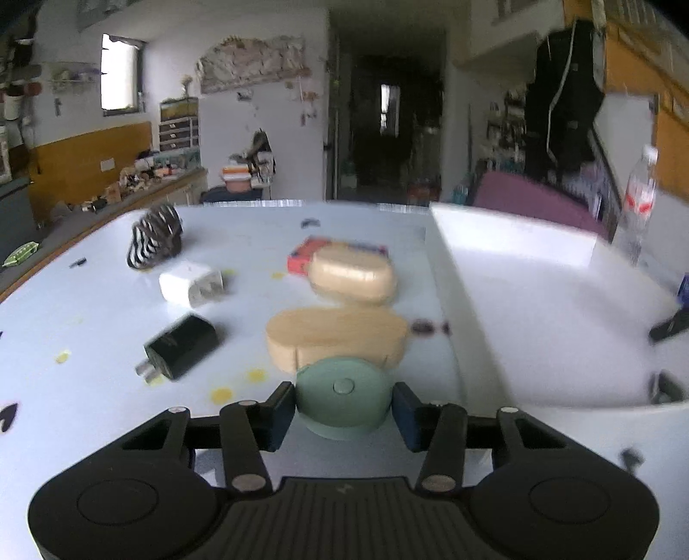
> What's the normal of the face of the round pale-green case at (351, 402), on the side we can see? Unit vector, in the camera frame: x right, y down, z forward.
x=-0.03, y=-0.74, z=-0.67
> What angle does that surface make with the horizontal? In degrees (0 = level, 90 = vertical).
14 degrees
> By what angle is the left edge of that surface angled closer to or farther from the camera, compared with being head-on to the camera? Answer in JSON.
{"direction": "none", "degrees": 0}
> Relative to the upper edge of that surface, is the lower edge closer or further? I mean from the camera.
closer
